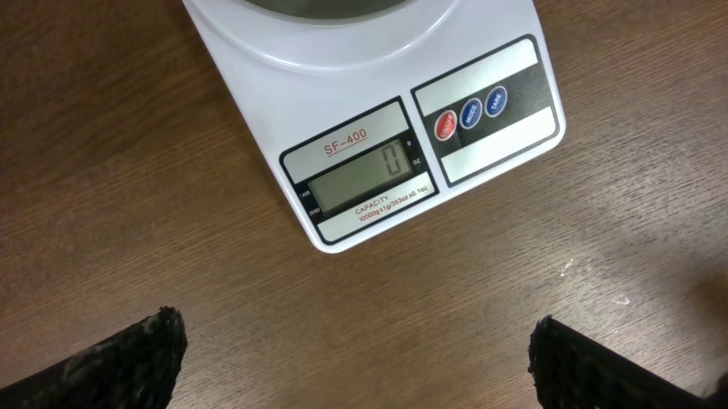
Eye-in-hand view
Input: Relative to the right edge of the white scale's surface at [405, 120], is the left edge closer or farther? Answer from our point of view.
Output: closer
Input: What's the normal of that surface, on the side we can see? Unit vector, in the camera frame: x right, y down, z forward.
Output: x=0.14, y=0.28, z=-0.95
